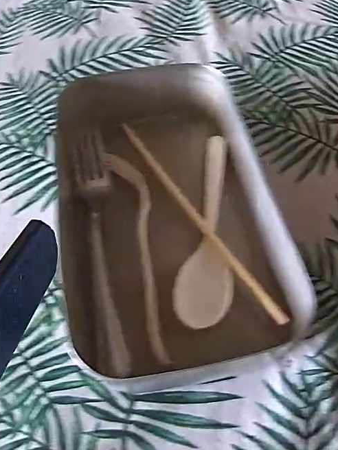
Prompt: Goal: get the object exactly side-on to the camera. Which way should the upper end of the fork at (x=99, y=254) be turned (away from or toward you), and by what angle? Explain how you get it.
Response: Ends: upper (x=88, y=128); lower (x=118, y=378)
Axis, lower to upper (right, down, forward): (-0.18, -0.87, 0.47)
Result: Turn it 28° toward me

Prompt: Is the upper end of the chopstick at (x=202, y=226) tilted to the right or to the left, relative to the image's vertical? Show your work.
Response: Ends: upper (x=122, y=124); lower (x=287, y=323)
Result: To the left

